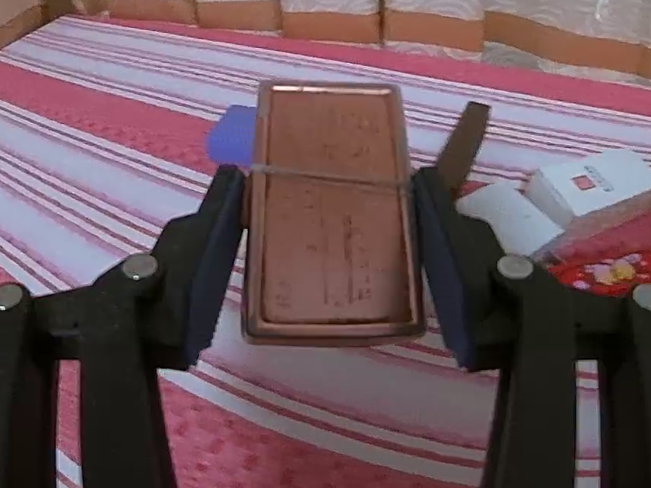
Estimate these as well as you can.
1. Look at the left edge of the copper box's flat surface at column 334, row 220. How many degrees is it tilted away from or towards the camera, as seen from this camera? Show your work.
Normal (right, down, forward): (0.04, -0.29, -0.96)
Result: 4 deg towards the camera.
